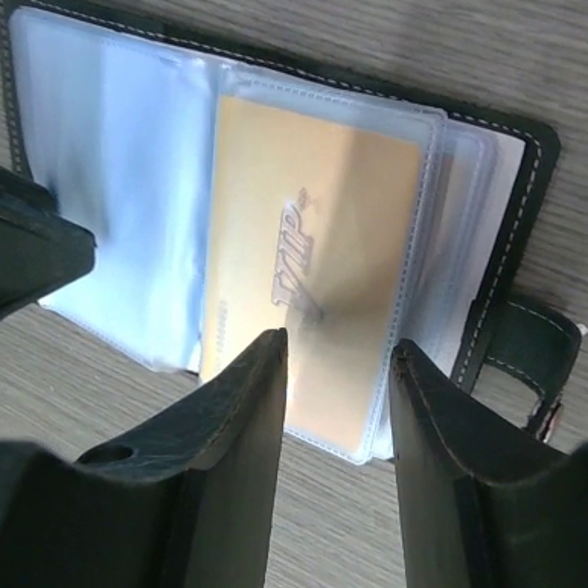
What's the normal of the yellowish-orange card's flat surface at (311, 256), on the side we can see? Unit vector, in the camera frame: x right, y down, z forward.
(-0.47, 0.37, -0.80)

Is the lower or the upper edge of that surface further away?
lower

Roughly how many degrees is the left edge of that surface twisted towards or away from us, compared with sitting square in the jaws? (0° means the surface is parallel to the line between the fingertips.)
23° away

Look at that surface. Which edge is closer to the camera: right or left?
right

